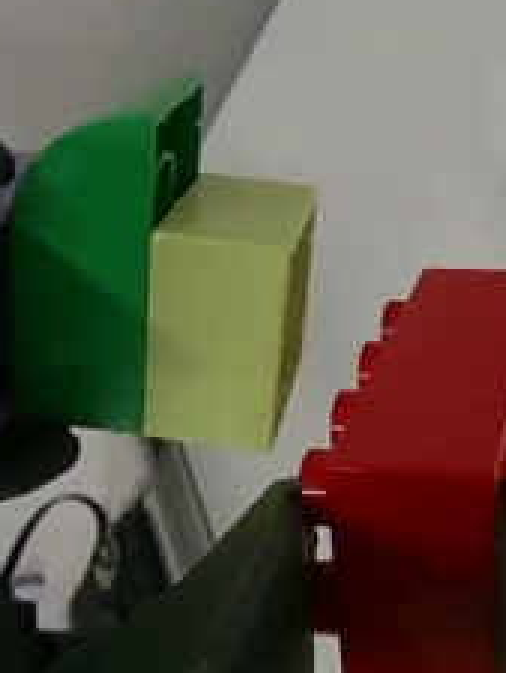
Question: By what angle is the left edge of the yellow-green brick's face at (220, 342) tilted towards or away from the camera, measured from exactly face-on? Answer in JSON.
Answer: {"direction": "away", "degrees": 5}

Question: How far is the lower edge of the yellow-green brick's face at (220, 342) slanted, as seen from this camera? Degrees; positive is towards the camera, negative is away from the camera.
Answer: -21

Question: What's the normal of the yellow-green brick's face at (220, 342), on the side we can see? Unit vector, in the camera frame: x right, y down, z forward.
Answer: (-0.05, 0.36, -0.93)

